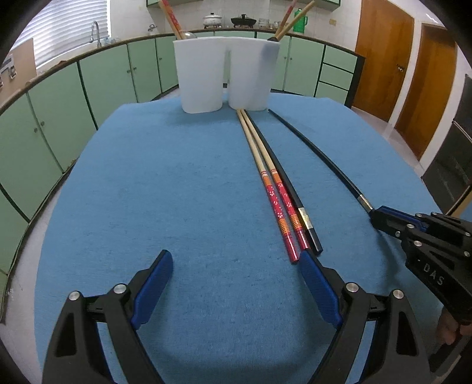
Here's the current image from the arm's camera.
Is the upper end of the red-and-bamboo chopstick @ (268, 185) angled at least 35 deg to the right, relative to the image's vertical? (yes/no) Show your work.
Ends: upper (237, 110); lower (295, 262)
Result: No

